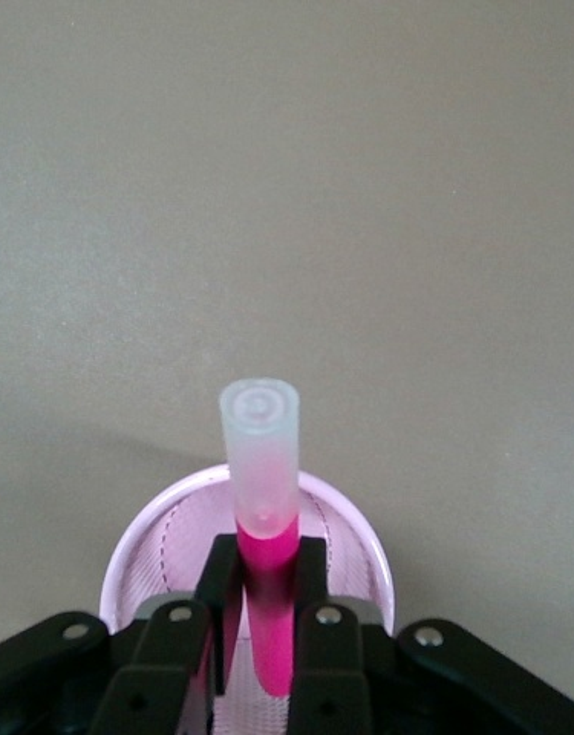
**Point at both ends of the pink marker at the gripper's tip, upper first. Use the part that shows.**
x=264, y=379 and x=274, y=696

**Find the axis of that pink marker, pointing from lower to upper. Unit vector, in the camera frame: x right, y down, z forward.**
(0.00, -0.81, -0.59)

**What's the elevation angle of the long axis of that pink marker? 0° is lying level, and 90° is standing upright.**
43 degrees.

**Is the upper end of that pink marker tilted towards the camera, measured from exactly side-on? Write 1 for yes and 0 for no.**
1

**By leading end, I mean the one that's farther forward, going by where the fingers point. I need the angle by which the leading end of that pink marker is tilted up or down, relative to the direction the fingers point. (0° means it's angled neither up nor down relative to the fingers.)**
Down by 58 degrees.

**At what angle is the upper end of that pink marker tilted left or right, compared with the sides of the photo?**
Left by 2 degrees.

